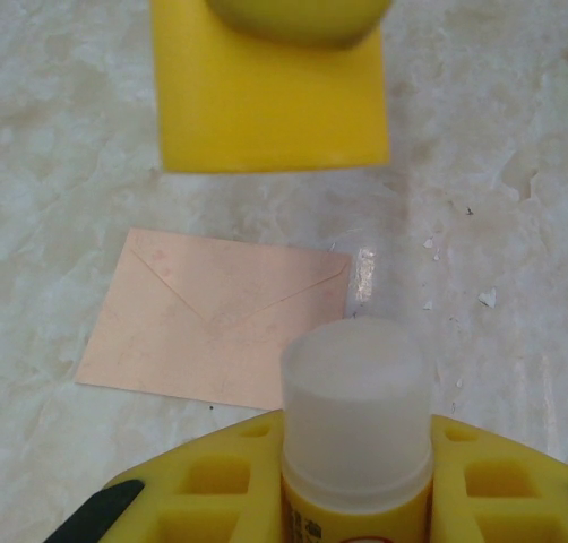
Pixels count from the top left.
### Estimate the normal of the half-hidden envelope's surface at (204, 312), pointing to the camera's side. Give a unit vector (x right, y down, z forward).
x=-0.12, y=-0.42, z=-0.90

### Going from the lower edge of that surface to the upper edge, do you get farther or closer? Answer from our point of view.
farther

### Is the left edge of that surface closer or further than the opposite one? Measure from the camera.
further

